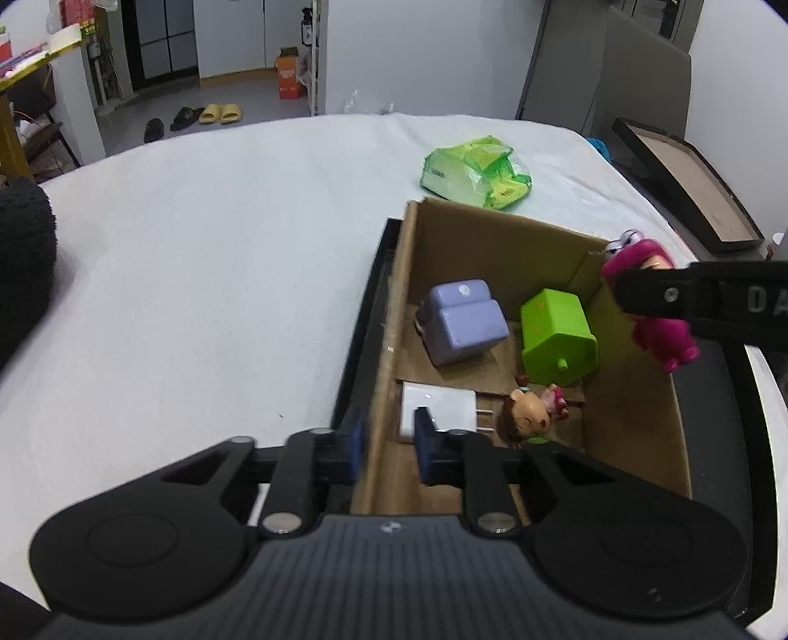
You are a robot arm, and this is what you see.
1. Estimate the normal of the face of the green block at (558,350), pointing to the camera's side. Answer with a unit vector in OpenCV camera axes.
x=-0.14, y=0.60, z=-0.79
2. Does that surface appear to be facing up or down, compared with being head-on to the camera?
down
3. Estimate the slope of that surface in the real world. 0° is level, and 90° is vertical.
76°
